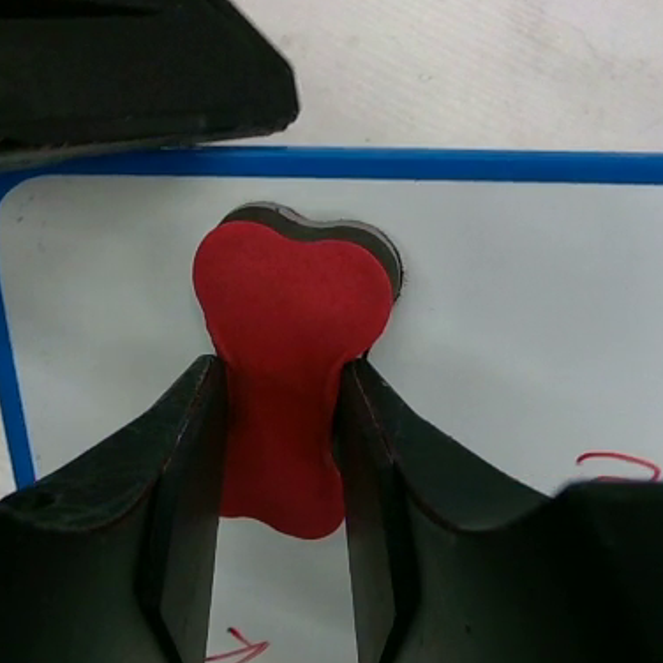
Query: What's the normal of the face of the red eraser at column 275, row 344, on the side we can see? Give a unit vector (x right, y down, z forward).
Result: (-0.10, 0.29, -0.95)
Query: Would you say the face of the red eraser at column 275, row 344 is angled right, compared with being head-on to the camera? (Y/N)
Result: N
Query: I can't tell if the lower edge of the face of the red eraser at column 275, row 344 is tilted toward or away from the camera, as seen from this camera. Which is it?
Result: away from the camera
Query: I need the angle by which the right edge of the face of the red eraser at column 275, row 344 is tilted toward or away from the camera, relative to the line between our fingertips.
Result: 10 deg toward the camera
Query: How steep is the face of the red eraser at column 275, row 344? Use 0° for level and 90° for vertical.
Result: 24 deg
